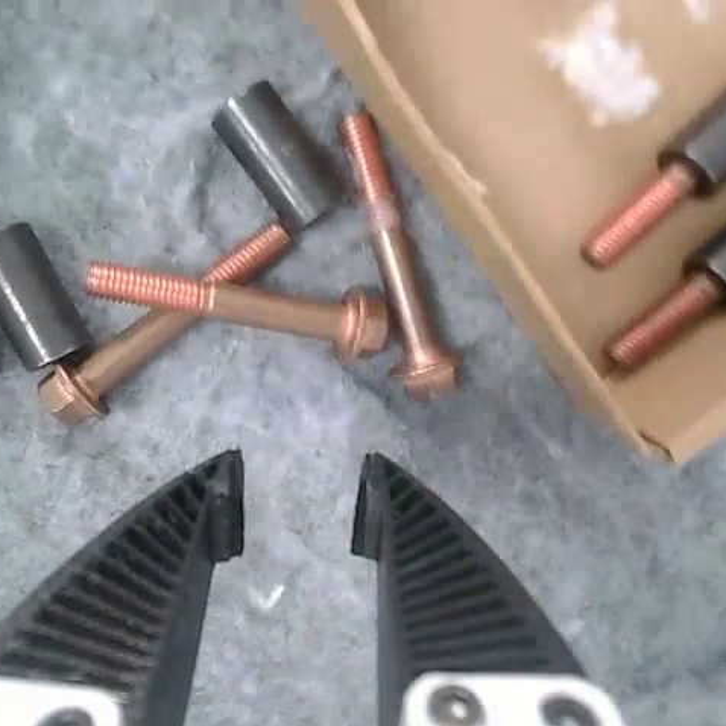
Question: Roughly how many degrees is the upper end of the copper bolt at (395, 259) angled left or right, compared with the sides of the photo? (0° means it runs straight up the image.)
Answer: left by 16°

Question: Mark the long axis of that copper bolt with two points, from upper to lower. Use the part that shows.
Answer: (353, 113) and (435, 397)

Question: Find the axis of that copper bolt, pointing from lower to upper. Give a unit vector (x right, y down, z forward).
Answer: (-0.28, -0.96, -0.05)

